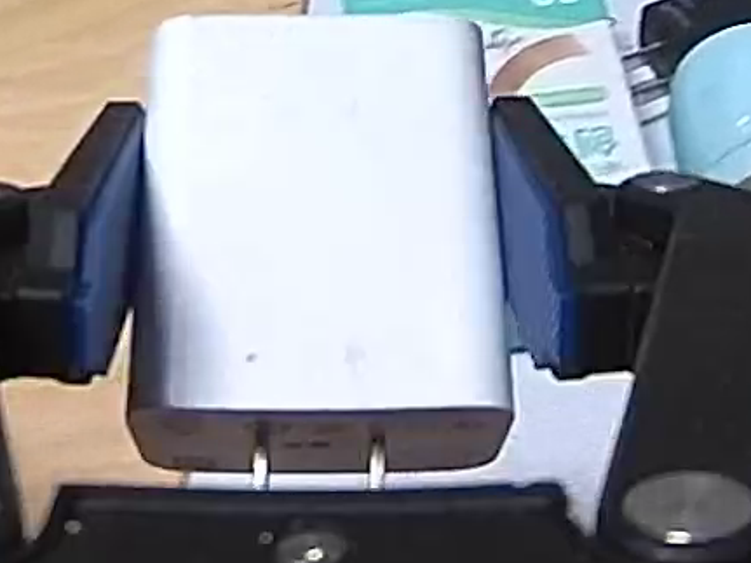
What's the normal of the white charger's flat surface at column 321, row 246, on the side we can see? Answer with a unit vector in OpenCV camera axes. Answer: x=0.02, y=-0.47, z=-0.88
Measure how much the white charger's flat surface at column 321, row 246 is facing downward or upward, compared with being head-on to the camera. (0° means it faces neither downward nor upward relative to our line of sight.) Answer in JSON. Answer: {"direction": "up", "degrees": 30}
